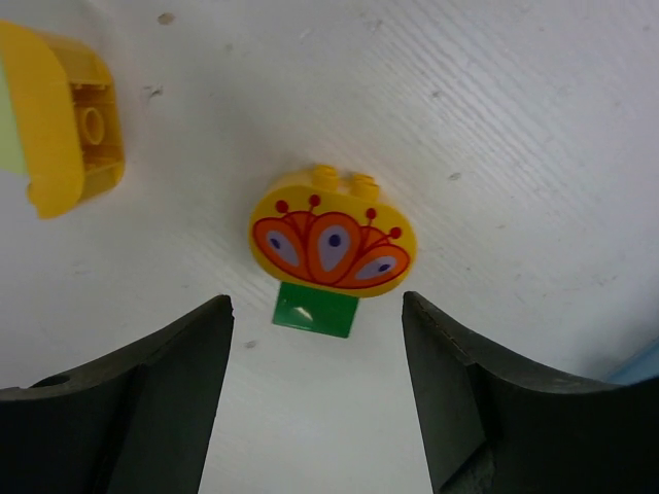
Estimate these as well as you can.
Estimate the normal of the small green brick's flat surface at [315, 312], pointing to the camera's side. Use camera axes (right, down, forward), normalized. [-0.01, 0.39, -0.92]
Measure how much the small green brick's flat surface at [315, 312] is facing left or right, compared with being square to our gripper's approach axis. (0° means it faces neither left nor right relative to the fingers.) 0°
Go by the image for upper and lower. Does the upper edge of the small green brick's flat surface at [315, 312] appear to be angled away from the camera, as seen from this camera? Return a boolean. false
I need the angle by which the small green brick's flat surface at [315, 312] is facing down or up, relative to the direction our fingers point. up by 27°
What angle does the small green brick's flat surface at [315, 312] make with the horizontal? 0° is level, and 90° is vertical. 3°
